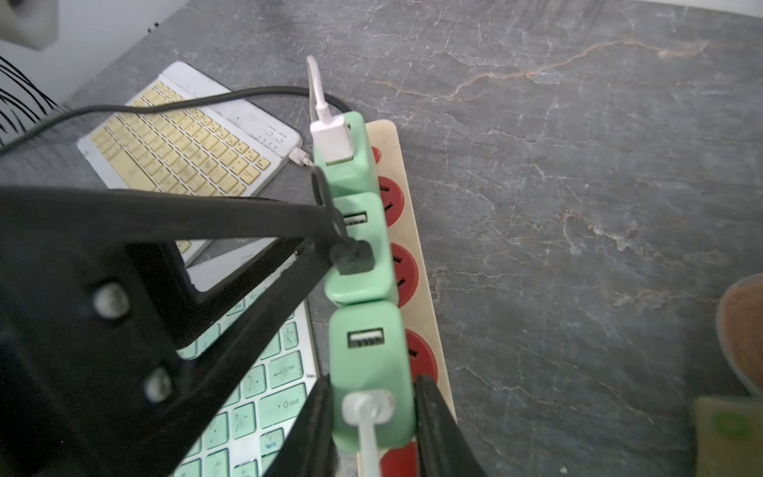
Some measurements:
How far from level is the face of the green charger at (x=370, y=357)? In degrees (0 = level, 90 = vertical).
5 degrees

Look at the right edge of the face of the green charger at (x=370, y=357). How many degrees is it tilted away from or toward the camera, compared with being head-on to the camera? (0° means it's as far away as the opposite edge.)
7 degrees toward

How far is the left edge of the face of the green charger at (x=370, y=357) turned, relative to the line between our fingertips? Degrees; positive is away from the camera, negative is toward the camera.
6

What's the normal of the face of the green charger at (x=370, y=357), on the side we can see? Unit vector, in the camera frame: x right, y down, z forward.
(-0.08, -0.45, -0.89)

